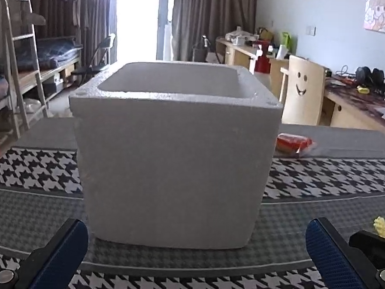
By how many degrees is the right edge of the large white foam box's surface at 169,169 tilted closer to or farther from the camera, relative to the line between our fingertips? 1° farther from the camera
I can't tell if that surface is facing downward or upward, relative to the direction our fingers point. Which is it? downward
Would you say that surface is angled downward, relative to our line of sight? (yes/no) yes
